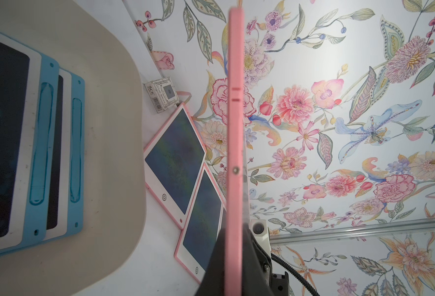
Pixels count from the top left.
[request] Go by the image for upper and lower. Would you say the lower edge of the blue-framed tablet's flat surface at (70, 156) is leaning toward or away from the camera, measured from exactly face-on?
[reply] Toward the camera.
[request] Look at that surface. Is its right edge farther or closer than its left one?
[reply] Farther.
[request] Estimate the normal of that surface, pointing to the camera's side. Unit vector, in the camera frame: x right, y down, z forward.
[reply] (0.96, -0.20, -0.20)
